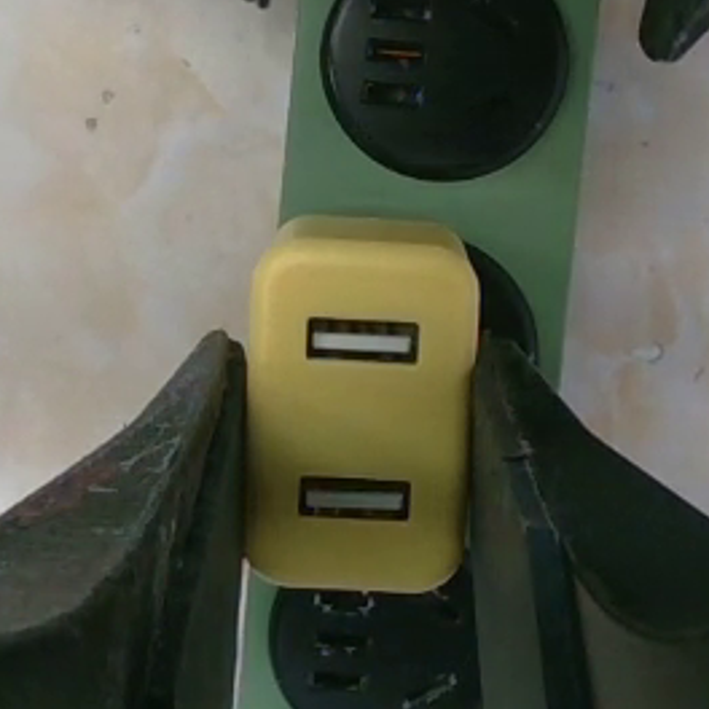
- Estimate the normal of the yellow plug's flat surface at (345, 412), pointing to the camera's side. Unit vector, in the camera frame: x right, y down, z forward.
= (0.00, 0.14, -0.99)
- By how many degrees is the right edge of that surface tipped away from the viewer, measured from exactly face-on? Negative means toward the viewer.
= 0
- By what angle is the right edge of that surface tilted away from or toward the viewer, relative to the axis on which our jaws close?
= Away by 2 degrees
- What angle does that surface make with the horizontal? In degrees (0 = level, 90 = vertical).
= 4 degrees
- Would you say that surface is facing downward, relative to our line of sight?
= Yes
